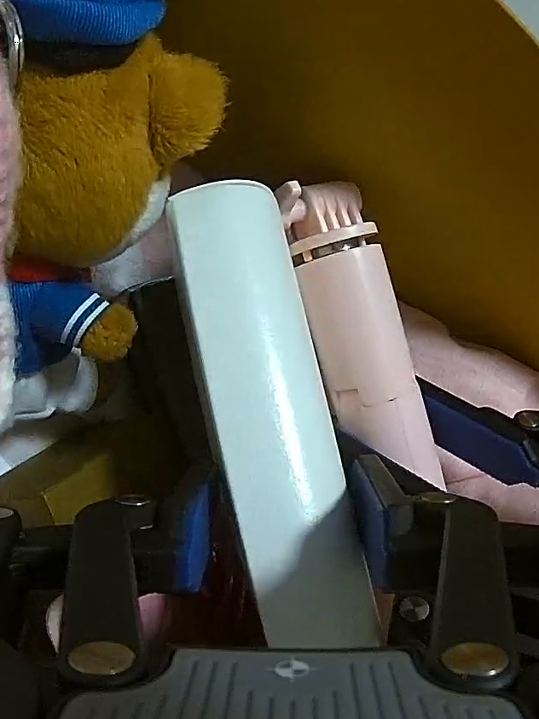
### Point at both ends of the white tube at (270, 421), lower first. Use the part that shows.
(324, 658) and (219, 181)

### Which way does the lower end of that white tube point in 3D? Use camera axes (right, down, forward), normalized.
(0.21, 0.97, -0.14)

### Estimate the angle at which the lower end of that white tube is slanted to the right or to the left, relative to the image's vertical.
12 degrees right

